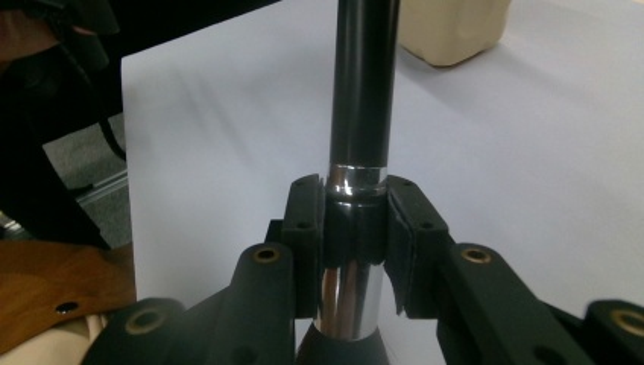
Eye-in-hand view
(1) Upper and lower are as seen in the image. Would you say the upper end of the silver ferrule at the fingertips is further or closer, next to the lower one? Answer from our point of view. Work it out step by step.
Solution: Ends: upper 359,166; lower 346,340
Axis, lower to upper (right, down, forward): [0.05, -0.98, -0.20]
Result: Closer
